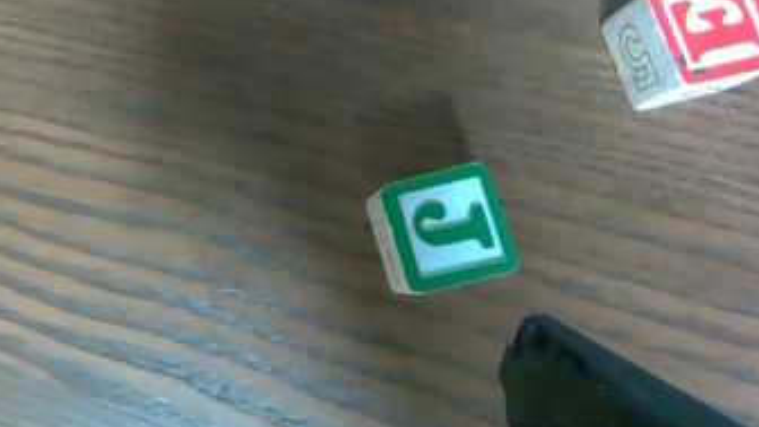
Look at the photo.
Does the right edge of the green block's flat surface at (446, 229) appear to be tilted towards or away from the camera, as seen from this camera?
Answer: Away from the camera
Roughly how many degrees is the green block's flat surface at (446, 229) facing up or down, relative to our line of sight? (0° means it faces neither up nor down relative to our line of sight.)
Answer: Up by 4°
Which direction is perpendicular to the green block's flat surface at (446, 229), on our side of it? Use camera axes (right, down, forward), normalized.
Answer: x=0.13, y=-0.09, z=-0.99
